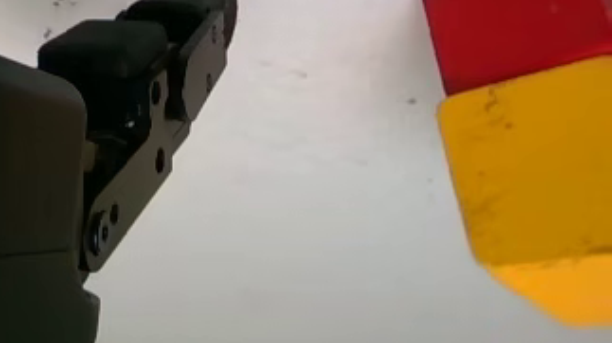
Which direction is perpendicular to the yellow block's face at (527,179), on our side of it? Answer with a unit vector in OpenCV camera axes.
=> x=-0.56, y=-0.33, z=-0.76
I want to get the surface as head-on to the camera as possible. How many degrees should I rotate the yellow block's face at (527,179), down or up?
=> Turn it down by 20 deg
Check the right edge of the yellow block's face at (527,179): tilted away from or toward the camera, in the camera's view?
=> Toward the camera
